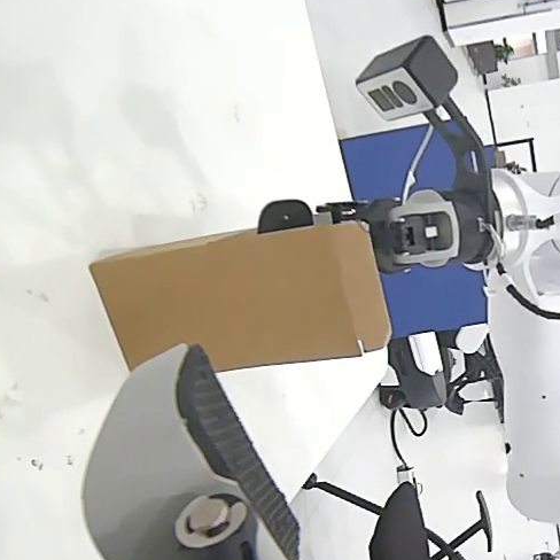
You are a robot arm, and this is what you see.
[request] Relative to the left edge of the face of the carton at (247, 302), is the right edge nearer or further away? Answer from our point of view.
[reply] Nearer
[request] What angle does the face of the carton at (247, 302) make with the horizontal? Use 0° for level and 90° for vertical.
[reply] 87 degrees
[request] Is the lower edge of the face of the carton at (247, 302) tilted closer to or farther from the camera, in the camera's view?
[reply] Farther
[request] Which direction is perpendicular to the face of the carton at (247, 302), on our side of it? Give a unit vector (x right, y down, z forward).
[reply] x=-0.34, y=0.20, z=-0.92
